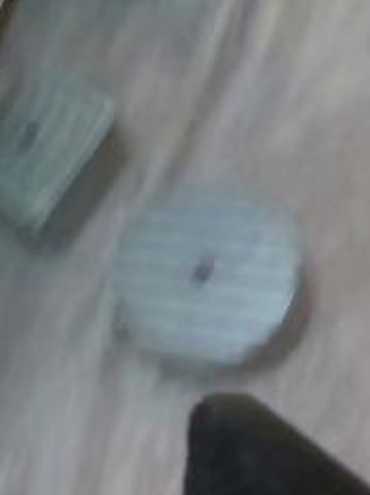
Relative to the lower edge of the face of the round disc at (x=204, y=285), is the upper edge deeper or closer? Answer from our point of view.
Deeper.

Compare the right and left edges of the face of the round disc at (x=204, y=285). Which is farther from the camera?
The left edge.

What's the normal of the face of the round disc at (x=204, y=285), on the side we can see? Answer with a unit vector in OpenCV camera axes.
[-0.21, -0.25, -0.94]

